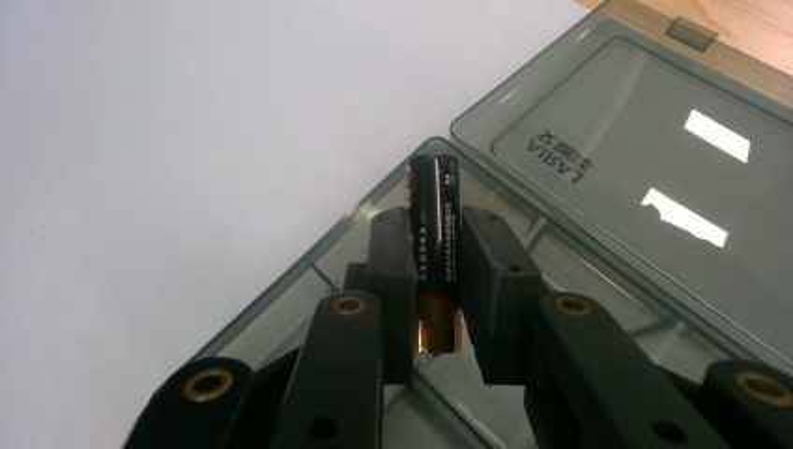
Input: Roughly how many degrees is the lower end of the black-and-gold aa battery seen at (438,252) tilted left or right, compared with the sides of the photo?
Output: 1° right
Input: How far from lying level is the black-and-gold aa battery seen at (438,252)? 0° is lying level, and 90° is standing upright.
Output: 20°
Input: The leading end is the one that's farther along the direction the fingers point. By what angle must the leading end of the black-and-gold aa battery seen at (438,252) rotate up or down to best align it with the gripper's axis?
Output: turn it 70° down
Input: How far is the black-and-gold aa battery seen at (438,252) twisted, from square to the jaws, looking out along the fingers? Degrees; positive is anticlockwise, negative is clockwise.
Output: 1
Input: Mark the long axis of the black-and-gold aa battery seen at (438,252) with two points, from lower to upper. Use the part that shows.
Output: (439,354) and (436,154)
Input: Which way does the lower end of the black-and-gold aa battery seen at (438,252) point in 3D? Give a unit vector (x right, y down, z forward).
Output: x=0.01, y=1.00, z=-0.04
